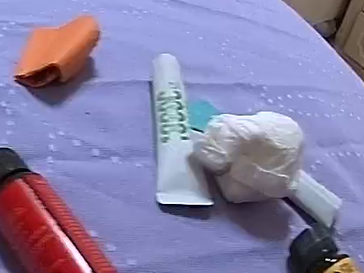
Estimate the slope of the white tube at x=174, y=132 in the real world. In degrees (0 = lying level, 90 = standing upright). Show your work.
Ends: lower x=182, y=211; upper x=162, y=54
Axis, upper to lower (right, down, forward): x=0.10, y=0.76, z=-0.64
Up: x=0.35, y=-0.74, z=-0.58
Result: 9 deg

